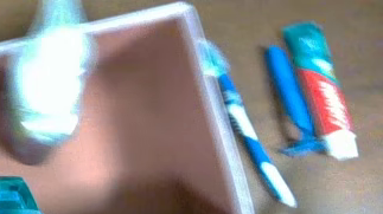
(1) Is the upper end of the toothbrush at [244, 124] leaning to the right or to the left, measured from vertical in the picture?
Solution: Left.
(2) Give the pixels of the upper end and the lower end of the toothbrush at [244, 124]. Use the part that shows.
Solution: [202, 40] and [286, 210]
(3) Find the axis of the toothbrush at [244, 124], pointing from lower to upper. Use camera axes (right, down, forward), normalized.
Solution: [-0.45, -0.89, 0.06]
